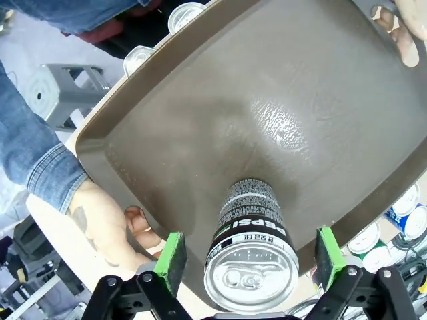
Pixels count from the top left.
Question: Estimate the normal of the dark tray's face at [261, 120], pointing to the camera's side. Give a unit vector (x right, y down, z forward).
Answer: x=-0.13, y=0.20, z=-0.97

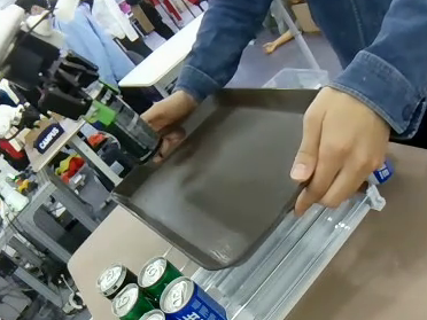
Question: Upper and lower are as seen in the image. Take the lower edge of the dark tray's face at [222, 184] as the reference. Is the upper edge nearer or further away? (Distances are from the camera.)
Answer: further away

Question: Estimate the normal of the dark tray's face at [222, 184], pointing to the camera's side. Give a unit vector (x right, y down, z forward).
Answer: x=-0.56, y=-0.70, z=-0.45

